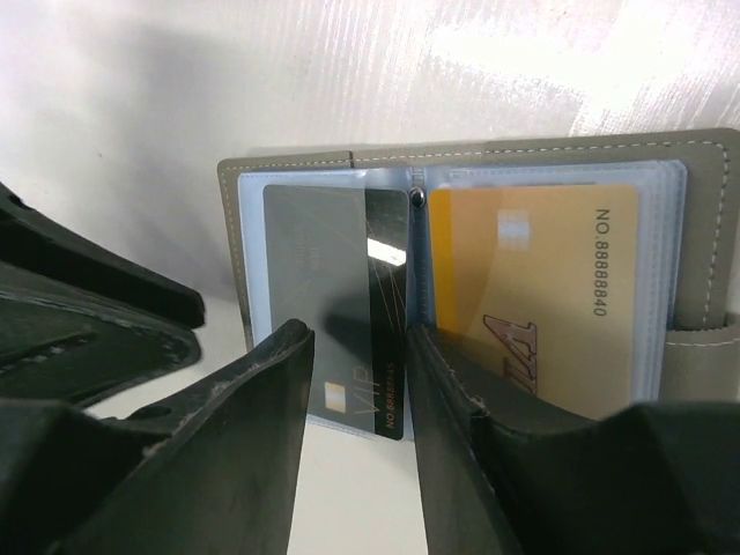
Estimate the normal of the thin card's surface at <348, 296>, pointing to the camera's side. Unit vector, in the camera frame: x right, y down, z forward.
(-0.51, 0.25, -0.82)
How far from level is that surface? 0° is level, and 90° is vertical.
1°
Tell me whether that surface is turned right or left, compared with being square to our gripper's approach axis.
Left
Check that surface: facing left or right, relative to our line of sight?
Left
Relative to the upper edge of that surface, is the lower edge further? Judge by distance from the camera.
Yes
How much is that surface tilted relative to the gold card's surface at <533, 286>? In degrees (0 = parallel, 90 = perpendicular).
2°
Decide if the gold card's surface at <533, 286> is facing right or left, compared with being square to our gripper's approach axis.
Left
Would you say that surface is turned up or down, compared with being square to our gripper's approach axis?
Up
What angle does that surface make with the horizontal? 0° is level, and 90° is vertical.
2°
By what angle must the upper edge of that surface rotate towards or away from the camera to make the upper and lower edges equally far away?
Turn it 17° away from the camera
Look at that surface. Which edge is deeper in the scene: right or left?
The left edge
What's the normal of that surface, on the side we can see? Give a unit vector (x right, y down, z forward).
(-0.54, 0.27, -0.80)
